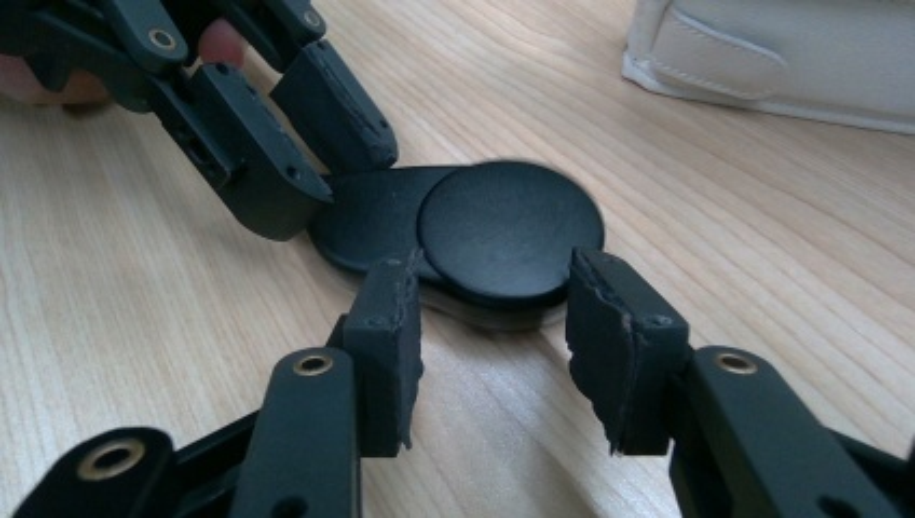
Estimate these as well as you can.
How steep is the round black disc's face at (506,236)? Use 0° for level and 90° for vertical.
3°

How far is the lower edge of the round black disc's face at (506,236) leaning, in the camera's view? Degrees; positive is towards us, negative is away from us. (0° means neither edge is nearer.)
36

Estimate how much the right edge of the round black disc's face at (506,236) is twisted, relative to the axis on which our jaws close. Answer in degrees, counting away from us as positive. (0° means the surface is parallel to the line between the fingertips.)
-1

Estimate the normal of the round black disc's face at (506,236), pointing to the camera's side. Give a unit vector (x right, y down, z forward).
(-0.01, -0.54, -0.84)

